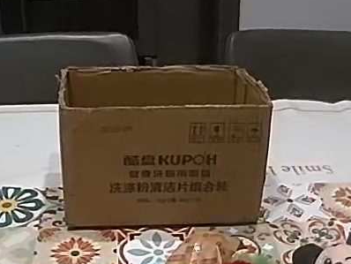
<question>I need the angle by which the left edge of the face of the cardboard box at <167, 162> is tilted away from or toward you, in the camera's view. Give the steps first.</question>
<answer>Normal (right, down, forward): x=0.13, y=0.42, z=-0.90
Result: Toward me by 7 deg.</answer>
